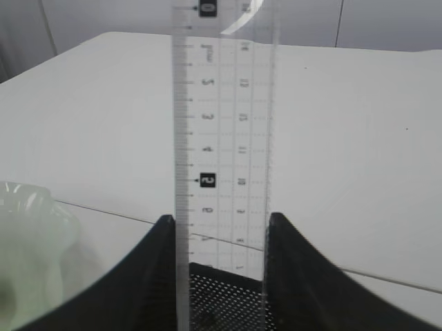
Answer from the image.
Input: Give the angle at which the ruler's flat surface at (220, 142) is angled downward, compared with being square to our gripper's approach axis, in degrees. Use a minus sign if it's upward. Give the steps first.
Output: Normal (right, down, forward): [0.00, 0.29, -0.96]
Fingers: [-0.02, -0.45, 0.89]
Result: -10
